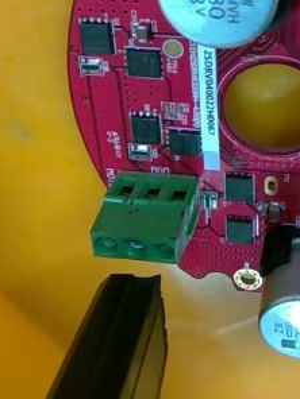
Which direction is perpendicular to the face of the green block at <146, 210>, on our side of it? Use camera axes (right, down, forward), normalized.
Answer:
[-0.12, -0.66, -0.74]
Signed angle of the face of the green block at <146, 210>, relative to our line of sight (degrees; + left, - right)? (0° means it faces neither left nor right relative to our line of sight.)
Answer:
9
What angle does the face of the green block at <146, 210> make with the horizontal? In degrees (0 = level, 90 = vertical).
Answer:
83 degrees.
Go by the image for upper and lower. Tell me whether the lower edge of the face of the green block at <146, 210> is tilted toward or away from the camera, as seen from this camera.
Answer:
Toward.
